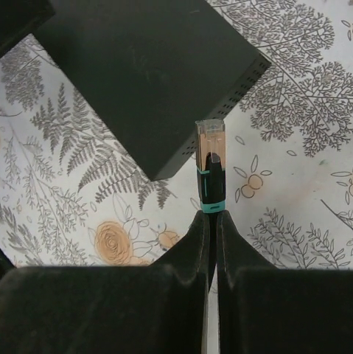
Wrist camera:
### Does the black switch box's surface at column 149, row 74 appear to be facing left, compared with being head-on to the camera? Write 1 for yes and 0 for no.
1

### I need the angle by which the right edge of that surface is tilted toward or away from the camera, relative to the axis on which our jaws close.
Toward by 24 degrees.

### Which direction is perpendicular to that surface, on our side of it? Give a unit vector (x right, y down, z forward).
x=-0.53, y=0.13, z=-0.84

